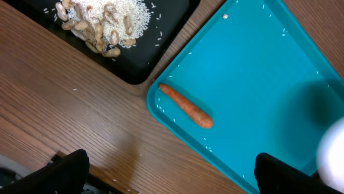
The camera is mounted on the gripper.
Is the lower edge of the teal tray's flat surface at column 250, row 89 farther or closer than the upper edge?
Farther.
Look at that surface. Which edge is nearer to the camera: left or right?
The left edge.
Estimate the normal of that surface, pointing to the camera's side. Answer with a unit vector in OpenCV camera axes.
x=0.09, y=0.25, z=-0.96
